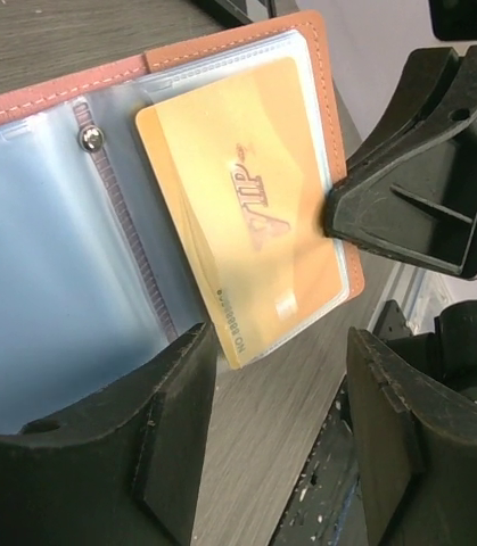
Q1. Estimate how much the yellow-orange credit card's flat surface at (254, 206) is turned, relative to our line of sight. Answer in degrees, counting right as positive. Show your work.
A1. Normal (right, down, forward): x=0.57, y=0.24, z=-0.79
Result: 37

